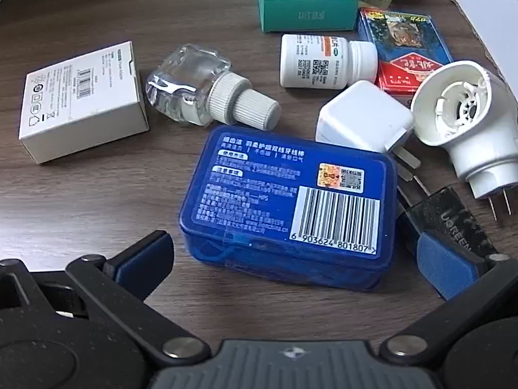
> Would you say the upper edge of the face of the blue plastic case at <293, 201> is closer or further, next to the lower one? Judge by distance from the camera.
further
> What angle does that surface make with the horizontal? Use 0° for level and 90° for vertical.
1 deg
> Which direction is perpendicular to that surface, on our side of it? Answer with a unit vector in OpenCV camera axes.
x=-0.01, y=-0.46, z=-0.89
